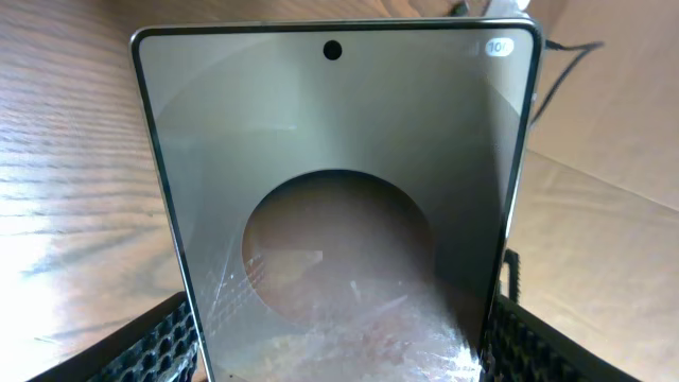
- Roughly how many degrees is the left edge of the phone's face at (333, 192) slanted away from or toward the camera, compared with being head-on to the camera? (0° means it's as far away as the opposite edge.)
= 2 deg away from the camera
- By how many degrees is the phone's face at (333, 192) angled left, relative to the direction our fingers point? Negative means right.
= 1
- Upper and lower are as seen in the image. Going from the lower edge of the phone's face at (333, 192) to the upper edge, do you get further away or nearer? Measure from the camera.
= Nearer
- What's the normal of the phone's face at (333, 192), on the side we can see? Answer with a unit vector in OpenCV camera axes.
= [-0.02, 0.39, -0.92]
